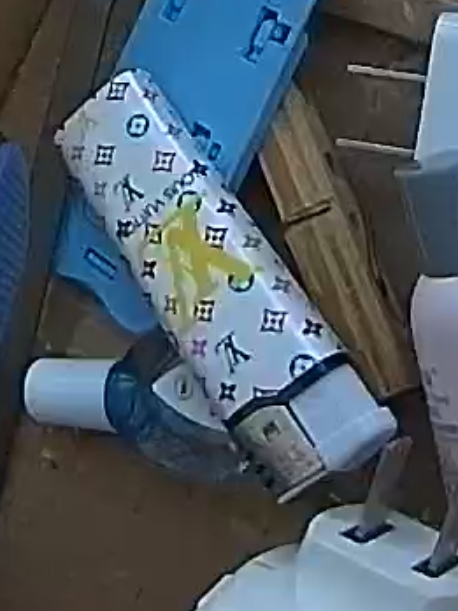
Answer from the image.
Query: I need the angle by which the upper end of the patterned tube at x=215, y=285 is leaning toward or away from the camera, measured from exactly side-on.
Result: 21 degrees away from the camera
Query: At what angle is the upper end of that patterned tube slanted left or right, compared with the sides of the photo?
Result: 33 degrees left
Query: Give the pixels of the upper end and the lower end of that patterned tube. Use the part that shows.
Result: x=91, y=91 and x=344, y=474
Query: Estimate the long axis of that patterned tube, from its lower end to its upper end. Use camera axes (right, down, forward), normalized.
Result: (-0.51, -0.79, 0.33)
